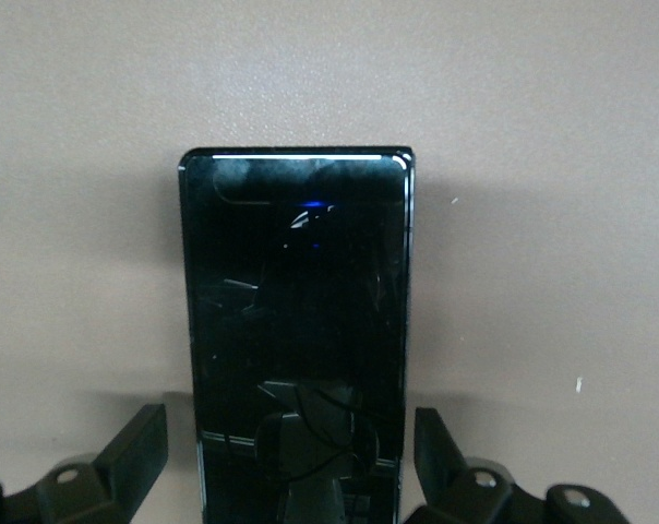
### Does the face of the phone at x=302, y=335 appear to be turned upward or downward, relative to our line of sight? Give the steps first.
Normal (right, down, forward): (-0.01, 0.19, -0.98)
Result: downward

